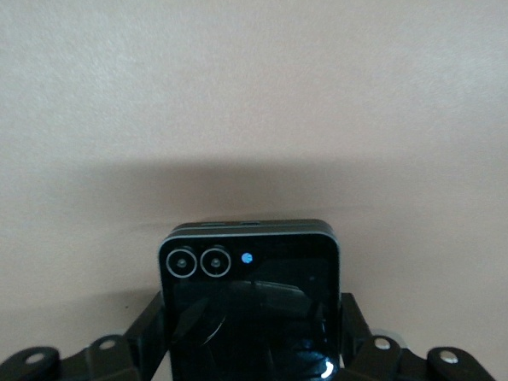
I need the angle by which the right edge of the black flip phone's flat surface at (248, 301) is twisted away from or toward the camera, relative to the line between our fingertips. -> Away from the camera by 2 degrees.
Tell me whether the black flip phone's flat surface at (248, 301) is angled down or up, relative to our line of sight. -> Down.
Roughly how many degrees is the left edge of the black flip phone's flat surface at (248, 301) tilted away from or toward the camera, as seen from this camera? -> Away from the camera by 2 degrees.
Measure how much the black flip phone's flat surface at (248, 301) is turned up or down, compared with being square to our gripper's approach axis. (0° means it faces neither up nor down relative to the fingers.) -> Down by 1 degree.
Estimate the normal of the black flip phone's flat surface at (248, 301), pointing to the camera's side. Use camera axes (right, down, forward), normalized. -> [-0.03, 0.14, -0.99]
